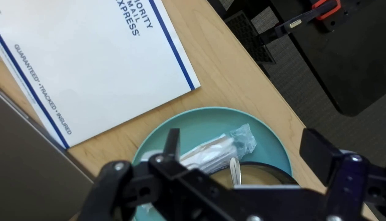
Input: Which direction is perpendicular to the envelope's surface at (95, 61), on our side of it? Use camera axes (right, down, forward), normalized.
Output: (0.05, 0.16, -0.99)
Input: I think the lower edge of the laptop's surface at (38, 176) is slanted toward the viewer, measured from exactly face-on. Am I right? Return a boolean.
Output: false
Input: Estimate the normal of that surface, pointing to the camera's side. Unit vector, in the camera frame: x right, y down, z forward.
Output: (0.05, 0.20, -0.98)
